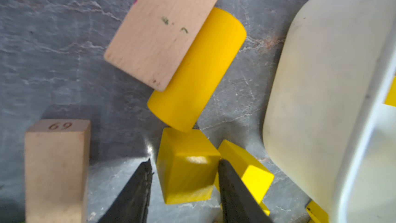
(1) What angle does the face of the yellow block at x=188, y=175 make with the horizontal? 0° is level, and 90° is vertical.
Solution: 3°
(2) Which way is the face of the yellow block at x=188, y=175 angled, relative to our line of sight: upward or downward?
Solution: Downward
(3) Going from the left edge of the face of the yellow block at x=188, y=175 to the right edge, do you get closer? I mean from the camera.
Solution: No
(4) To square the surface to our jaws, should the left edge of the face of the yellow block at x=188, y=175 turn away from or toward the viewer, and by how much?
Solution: Turn it away from the viewer by 16°
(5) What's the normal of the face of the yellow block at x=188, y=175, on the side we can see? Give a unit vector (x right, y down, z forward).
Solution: x=0.38, y=0.37, z=-0.85
